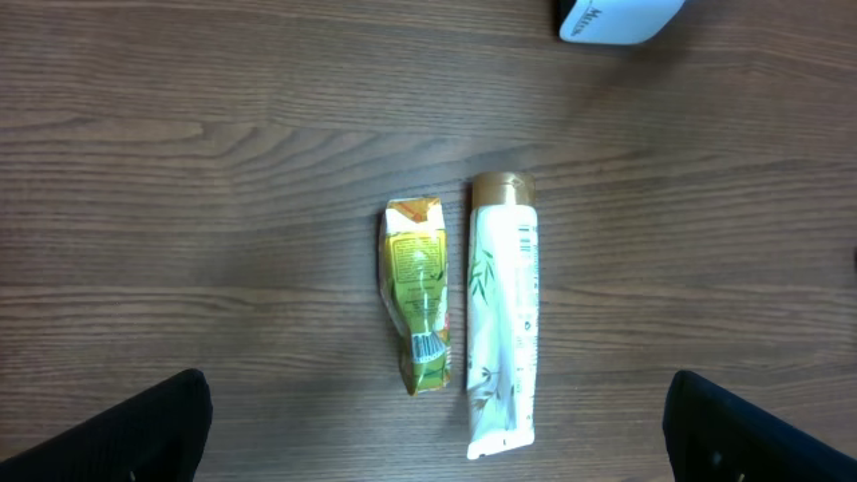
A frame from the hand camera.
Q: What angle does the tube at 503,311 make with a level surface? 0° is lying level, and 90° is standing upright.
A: 0 degrees
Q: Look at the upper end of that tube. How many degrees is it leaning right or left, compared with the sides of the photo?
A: 1 degree right
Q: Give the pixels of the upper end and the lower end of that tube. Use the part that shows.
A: 504,173 and 501,461
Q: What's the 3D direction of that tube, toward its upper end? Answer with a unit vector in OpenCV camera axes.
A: x=0.02, y=-1.00, z=0.05
